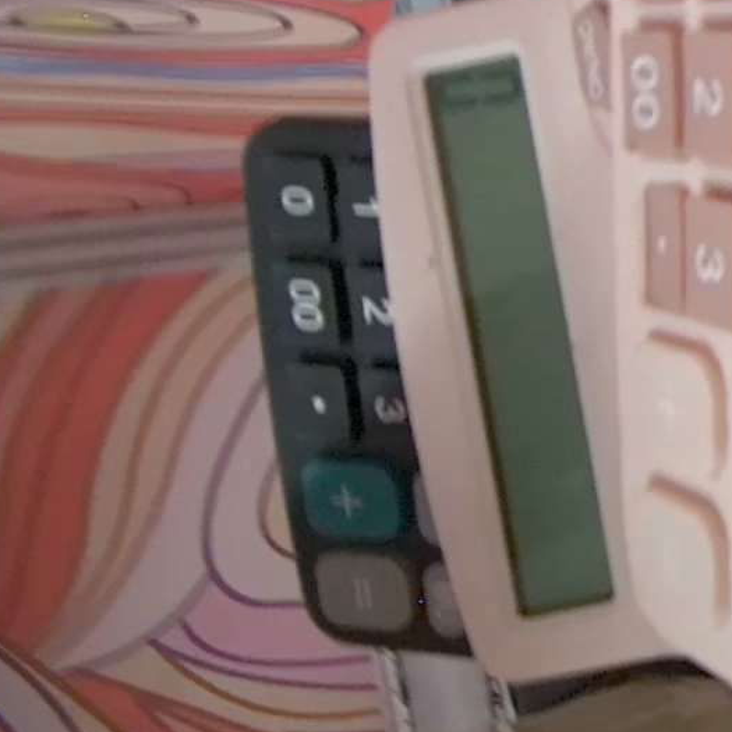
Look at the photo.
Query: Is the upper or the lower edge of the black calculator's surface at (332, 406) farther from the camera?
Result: The lower edge
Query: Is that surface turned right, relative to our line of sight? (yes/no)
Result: No
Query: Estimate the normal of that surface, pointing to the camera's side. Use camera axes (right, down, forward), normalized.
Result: x=-0.73, y=0.27, z=-0.63
